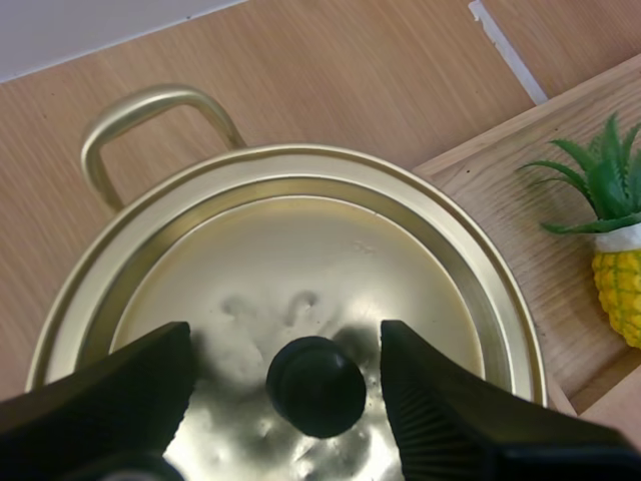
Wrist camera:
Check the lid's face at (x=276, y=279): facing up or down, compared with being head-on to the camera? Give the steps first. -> Normal (right, down, forward): x=0.14, y=-0.28, z=-0.95
Result: up
